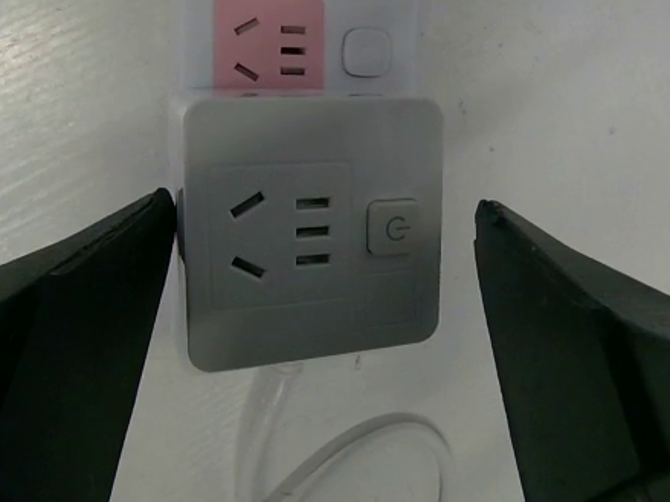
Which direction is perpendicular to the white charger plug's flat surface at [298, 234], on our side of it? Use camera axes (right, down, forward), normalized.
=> (0.27, 0.29, -0.92)
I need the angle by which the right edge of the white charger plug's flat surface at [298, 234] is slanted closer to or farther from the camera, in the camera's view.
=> farther by 13°
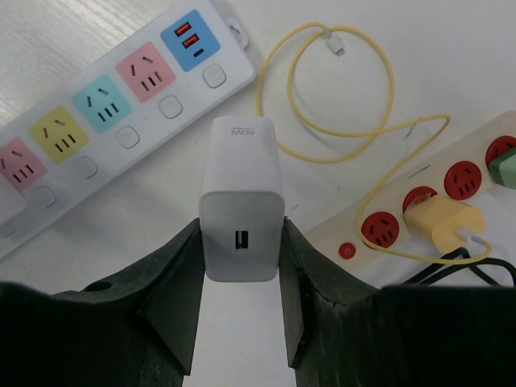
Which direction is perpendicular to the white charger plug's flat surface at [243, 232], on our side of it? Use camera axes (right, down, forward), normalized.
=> (0.05, 0.61, -0.79)
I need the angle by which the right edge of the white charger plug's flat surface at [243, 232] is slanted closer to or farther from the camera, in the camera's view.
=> farther by 1°
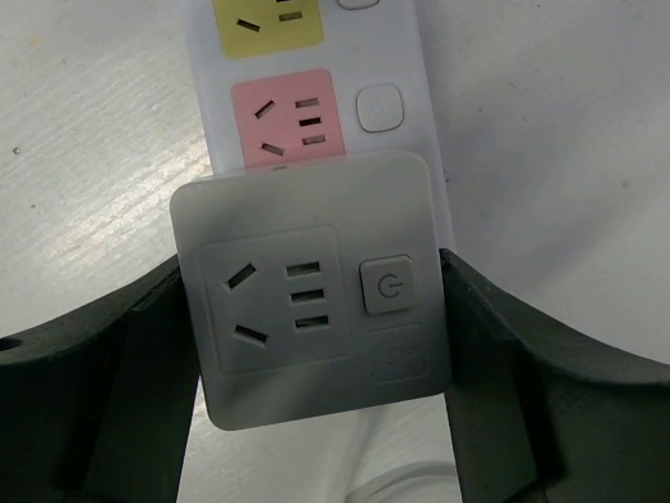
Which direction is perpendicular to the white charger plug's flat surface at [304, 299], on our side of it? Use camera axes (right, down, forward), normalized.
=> (0.04, 0.19, -0.98)
